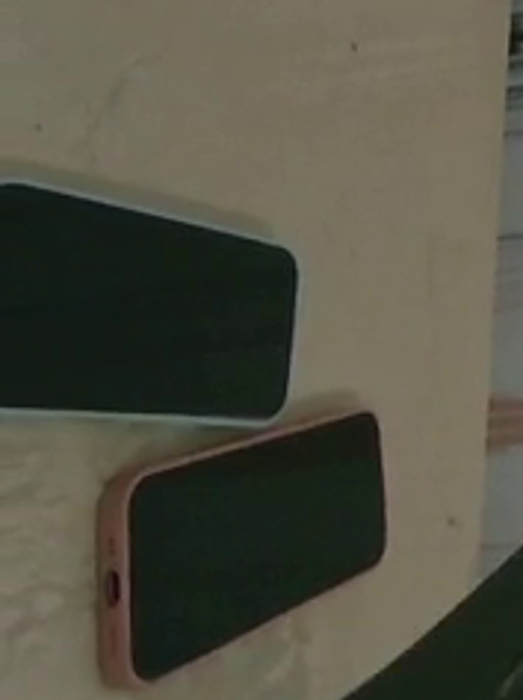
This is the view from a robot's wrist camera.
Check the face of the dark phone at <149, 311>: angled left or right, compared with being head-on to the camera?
Right.
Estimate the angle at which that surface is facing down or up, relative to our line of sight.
Up by 4°.
